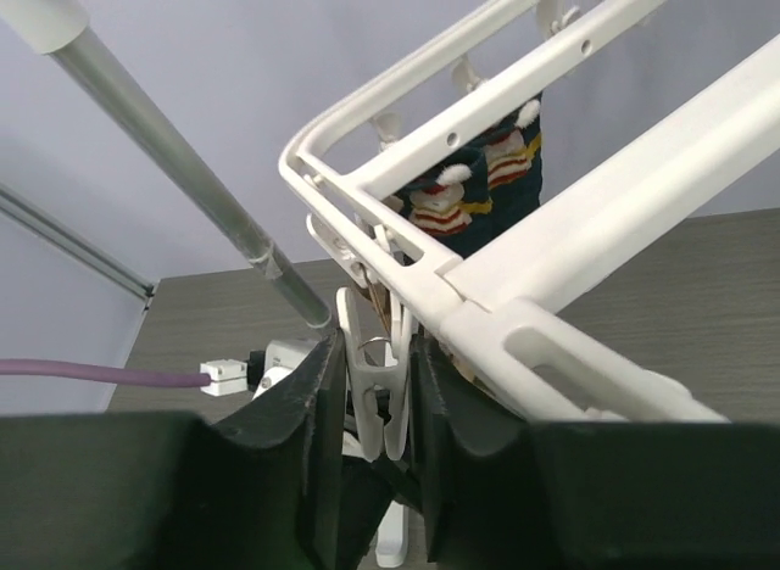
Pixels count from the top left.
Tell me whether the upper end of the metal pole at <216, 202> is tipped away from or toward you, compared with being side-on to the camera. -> toward
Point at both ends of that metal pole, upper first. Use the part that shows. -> <68, 40> and <331, 327>
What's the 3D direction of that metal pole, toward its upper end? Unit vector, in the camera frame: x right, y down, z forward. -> x=-0.30, y=-0.51, z=-0.81
